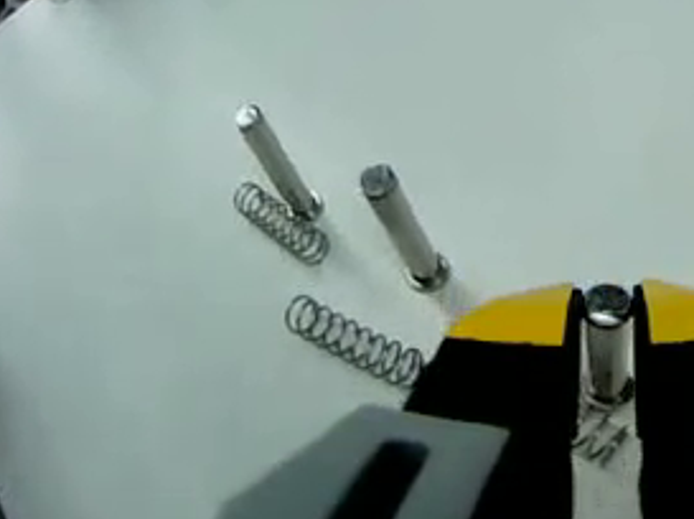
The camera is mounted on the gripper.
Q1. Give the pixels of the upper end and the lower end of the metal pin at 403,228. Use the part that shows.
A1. 370,167 and 438,288

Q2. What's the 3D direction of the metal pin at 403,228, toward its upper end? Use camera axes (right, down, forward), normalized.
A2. (-0.37, -0.50, -0.78)

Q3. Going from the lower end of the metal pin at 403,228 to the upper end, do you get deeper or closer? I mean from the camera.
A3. closer

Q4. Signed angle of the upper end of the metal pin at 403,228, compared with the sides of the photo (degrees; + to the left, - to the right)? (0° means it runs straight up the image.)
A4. 29

